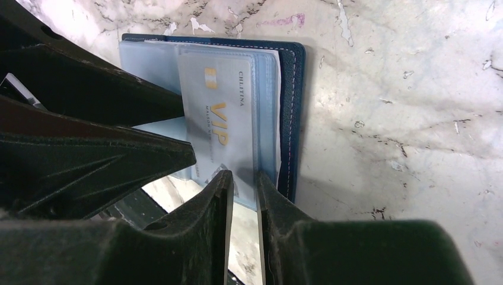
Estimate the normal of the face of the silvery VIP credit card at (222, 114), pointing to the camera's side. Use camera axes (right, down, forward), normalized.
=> x=-0.56, y=0.34, z=-0.76
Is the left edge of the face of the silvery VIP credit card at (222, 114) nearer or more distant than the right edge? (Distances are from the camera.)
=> more distant
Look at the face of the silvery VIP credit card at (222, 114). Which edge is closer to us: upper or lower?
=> upper
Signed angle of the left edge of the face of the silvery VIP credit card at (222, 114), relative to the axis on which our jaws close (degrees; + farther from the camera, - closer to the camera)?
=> 34
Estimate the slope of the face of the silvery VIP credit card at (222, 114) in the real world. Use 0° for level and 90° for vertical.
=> 4 deg
